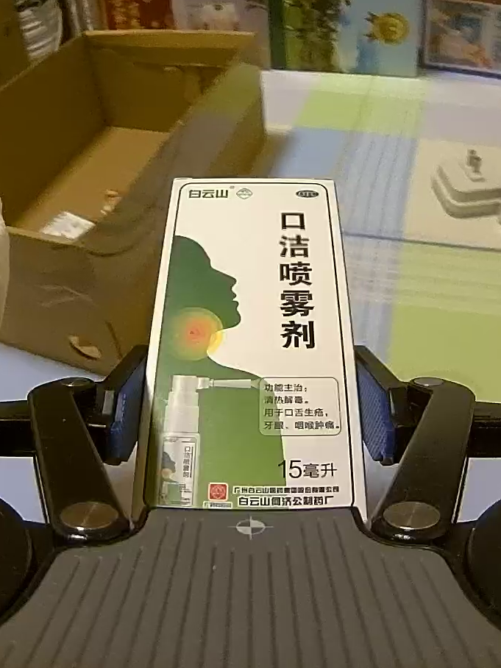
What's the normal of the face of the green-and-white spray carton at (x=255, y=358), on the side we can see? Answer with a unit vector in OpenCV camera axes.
x=-0.02, y=-0.52, z=-0.85

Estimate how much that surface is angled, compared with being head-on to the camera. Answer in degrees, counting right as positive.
-1

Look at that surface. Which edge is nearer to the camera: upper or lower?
The lower edge

